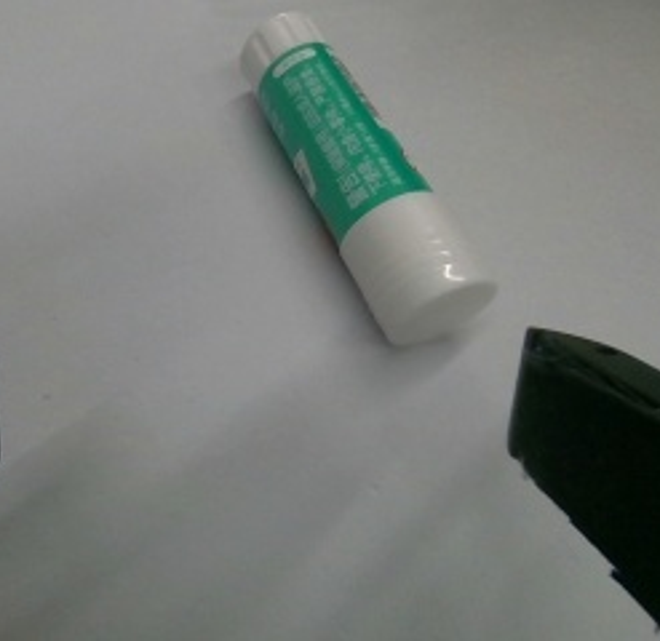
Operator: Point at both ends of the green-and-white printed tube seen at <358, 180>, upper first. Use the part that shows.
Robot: <262, 25> and <451, 330>
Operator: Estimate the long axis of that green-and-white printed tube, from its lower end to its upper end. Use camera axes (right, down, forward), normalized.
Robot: x=-0.42, y=-0.84, z=0.36
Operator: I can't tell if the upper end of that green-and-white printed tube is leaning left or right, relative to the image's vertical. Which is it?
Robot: left
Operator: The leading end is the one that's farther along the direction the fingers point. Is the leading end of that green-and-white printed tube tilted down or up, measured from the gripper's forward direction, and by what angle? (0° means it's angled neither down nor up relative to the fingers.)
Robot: 45° up
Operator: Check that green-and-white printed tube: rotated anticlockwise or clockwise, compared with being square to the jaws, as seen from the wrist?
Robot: anticlockwise
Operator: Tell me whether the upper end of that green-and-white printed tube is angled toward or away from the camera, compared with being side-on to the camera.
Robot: away
